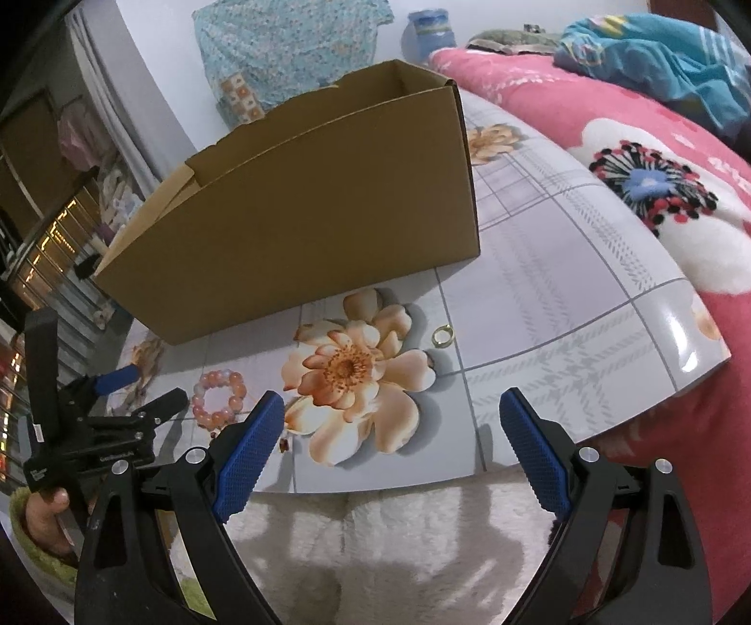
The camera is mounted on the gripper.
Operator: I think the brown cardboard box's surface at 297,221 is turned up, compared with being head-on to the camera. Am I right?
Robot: No.
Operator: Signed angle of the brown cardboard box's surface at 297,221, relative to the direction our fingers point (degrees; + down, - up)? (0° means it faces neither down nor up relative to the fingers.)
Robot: 41
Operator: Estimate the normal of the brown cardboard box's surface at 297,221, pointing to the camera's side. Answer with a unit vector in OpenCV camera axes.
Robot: [0.07, 0.82, -0.57]
